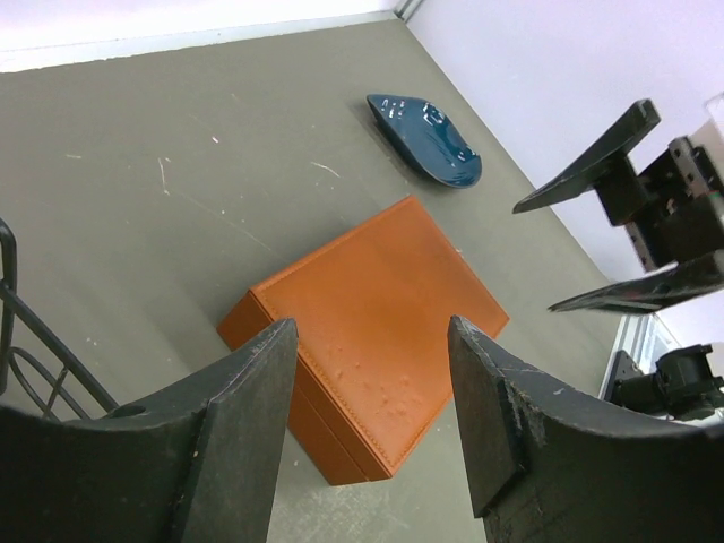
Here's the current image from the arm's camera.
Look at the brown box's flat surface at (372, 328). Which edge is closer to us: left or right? the left edge
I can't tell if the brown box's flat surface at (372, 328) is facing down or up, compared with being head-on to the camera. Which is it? up
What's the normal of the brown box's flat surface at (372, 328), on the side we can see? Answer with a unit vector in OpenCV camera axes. (0.53, -0.43, -0.73)
